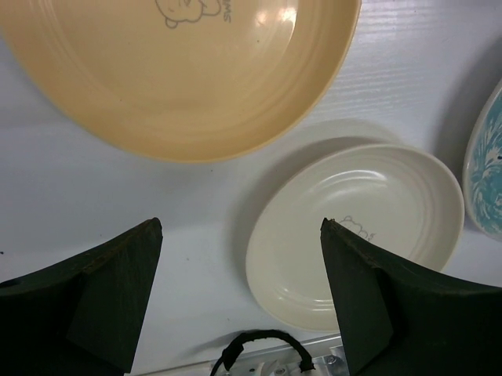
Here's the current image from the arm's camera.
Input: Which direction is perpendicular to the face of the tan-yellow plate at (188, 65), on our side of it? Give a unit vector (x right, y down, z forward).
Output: x=0.16, y=0.44, z=-0.88
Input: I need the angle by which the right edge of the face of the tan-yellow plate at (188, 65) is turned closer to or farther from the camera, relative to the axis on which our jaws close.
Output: 9° farther from the camera
